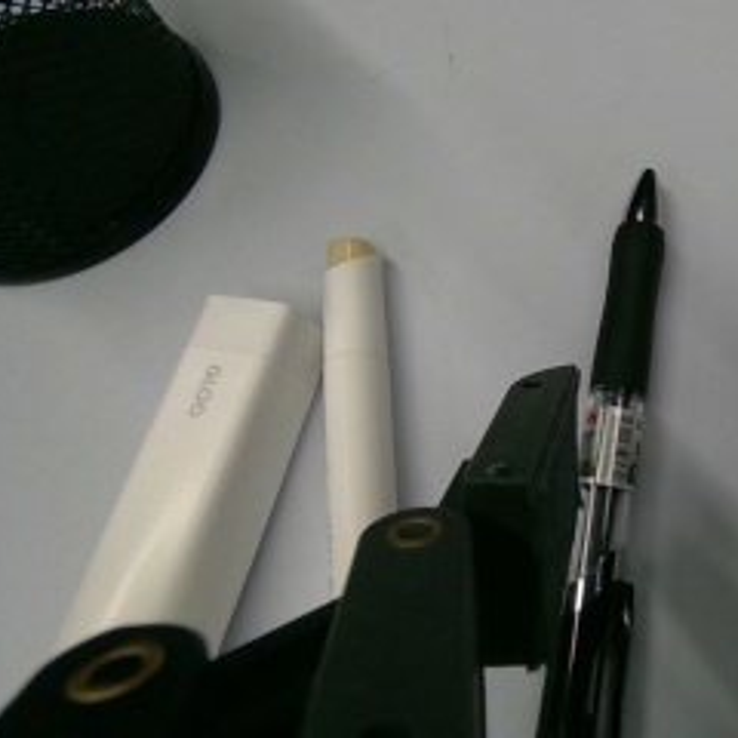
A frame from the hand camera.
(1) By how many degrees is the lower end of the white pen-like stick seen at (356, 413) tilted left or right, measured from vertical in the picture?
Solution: 1° right
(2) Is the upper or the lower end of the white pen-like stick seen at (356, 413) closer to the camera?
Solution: The lower end
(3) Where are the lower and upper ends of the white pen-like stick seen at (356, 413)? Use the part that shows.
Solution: (360, 591) and (353, 238)
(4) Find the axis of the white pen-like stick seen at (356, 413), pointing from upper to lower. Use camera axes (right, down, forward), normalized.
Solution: (0.02, 0.92, -0.39)
